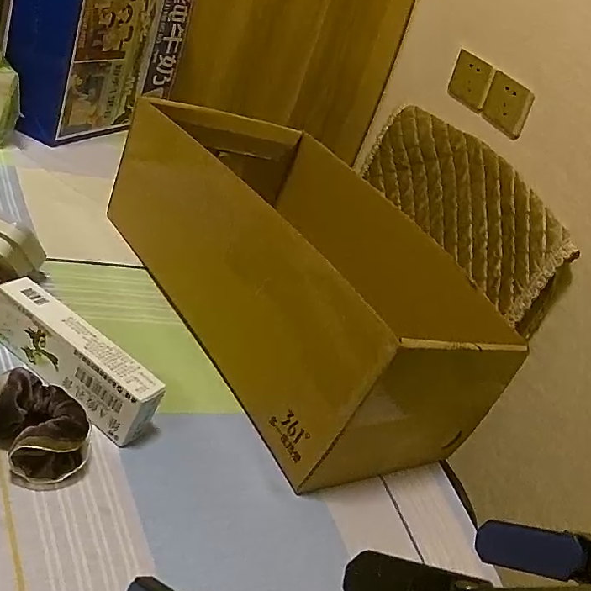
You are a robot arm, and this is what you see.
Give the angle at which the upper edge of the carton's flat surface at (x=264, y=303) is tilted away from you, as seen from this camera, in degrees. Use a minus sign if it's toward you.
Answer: -1
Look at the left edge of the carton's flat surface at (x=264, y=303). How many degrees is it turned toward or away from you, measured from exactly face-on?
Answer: 48 degrees away.
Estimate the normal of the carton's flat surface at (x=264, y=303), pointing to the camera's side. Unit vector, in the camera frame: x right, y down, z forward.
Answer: (-0.70, 0.01, -0.71)
